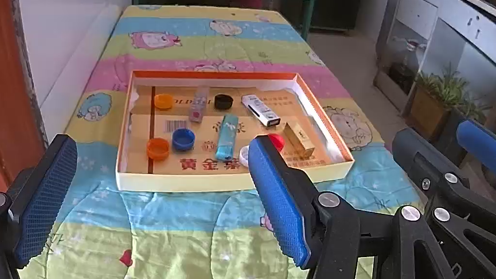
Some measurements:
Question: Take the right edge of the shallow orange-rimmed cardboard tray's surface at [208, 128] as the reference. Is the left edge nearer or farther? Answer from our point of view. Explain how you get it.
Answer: Normal (right, down, forward): (0.19, -0.72, -0.67)
Result: Nearer.

